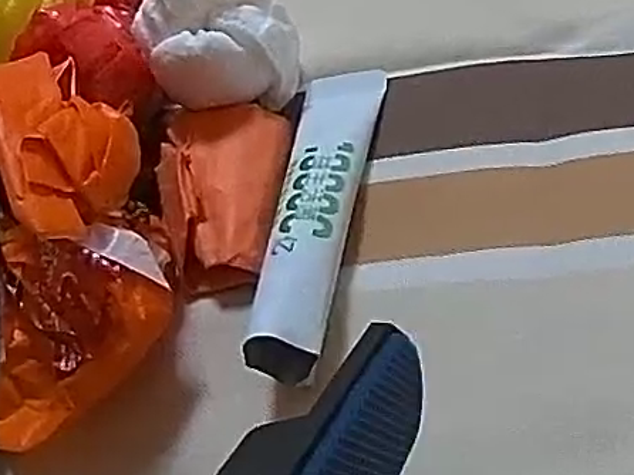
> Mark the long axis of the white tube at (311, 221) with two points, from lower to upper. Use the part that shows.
(278, 381) and (353, 63)
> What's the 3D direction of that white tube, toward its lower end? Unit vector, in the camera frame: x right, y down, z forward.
x=-0.16, y=0.67, z=-0.72
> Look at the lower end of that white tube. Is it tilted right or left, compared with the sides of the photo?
Left.
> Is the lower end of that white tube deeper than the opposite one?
No.
